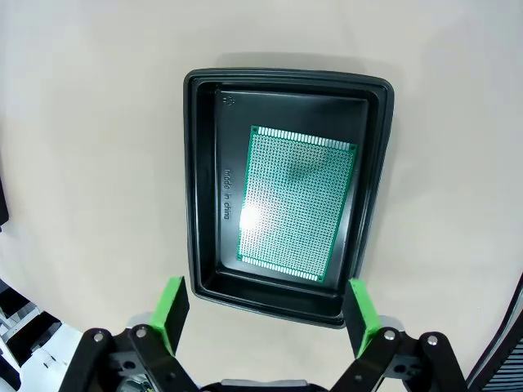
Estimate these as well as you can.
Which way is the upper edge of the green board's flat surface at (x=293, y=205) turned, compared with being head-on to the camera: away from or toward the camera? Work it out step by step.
Normal (right, down, forward): (-0.28, 0.30, -0.91)
Result: toward the camera

